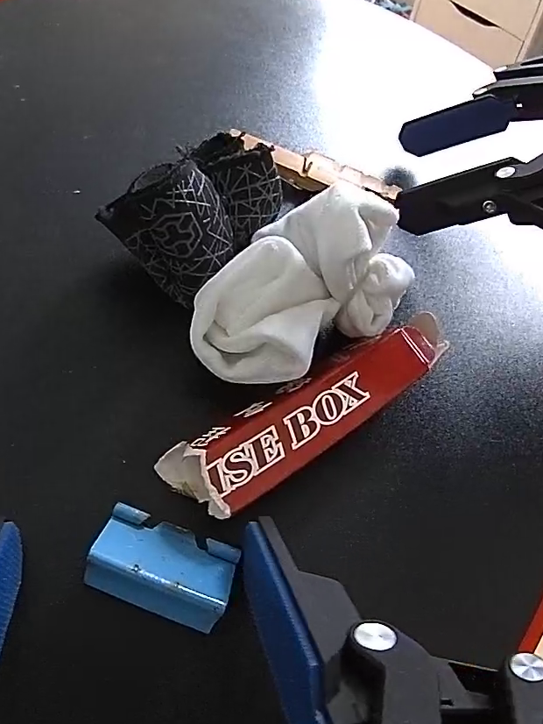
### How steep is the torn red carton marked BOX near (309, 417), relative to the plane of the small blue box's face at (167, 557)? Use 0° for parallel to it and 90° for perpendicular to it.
25 degrees.

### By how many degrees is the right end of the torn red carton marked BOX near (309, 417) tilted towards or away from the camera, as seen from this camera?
35 degrees away from the camera.

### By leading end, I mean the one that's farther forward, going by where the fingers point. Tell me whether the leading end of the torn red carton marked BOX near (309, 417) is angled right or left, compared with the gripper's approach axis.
Right.

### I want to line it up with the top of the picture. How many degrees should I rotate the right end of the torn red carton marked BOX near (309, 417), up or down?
Turn it 33 degrees down.

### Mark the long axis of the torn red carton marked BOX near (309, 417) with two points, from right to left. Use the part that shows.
(440, 327) and (173, 502)

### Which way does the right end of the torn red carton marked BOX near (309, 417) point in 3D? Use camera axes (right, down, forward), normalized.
(0.74, -0.42, 0.52)

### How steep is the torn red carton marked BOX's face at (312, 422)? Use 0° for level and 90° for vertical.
6 degrees.

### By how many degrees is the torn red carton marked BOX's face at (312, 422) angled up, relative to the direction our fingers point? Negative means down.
40

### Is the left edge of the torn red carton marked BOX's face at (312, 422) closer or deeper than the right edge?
Closer.

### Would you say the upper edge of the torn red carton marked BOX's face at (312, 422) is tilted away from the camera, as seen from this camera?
Yes.

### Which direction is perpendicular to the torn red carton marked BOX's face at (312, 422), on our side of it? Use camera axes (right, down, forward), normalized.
(0.32, -0.48, -0.82)

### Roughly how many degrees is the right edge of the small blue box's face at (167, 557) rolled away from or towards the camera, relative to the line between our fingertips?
13 degrees away from the camera.

